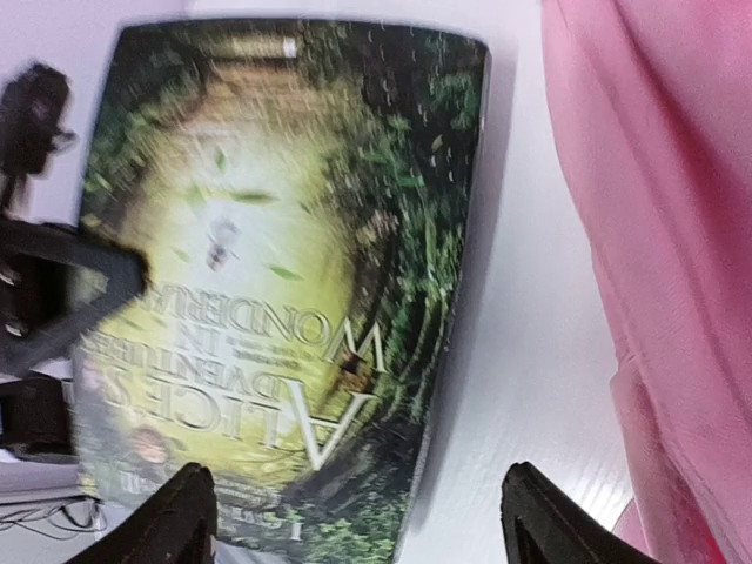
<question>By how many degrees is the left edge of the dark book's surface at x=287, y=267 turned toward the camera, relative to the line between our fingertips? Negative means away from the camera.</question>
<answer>-4</answer>
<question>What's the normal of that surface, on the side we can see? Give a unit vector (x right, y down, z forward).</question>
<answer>(-0.05, 0.08, -1.00)</answer>
